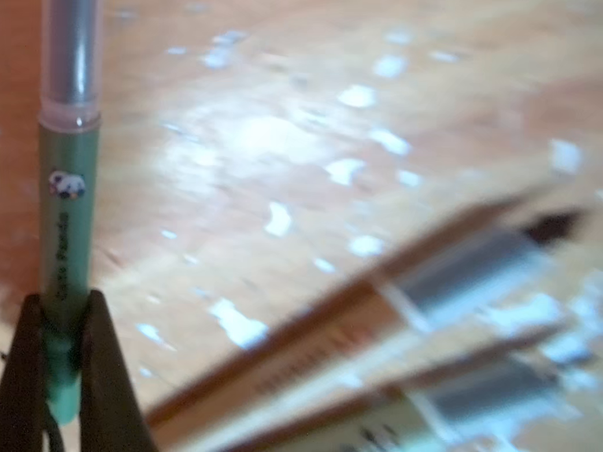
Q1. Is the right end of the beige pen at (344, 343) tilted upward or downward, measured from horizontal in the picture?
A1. up

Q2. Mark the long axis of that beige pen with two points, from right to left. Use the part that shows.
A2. (582, 214) and (156, 444)

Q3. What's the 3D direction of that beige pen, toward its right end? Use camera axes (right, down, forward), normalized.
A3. [0.81, -0.58, 0.00]

